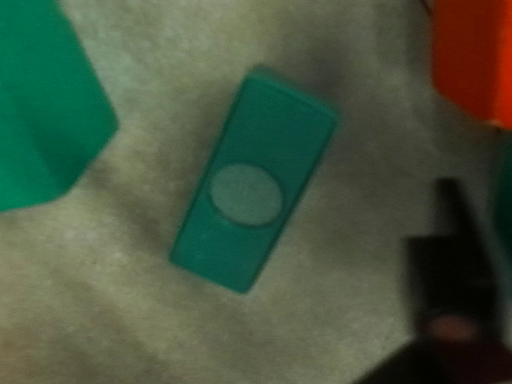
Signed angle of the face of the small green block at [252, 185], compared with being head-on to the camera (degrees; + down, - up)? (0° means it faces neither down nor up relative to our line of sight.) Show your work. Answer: Normal (right, down, forward): [-0.16, 0.47, -0.87]
Result: 28
